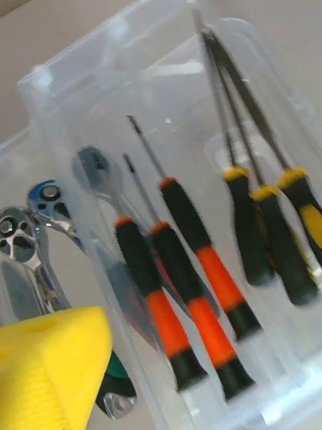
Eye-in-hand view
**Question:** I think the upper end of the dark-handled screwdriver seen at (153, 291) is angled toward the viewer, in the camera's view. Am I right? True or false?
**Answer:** False

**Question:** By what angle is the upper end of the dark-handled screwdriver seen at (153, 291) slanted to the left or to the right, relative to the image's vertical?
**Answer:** To the left by 23°

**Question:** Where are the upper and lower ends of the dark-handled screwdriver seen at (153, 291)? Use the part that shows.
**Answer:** (115, 202) and (193, 384)

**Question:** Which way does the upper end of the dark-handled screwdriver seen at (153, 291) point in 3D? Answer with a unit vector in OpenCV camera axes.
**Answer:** (-0.37, -0.82, 0.44)

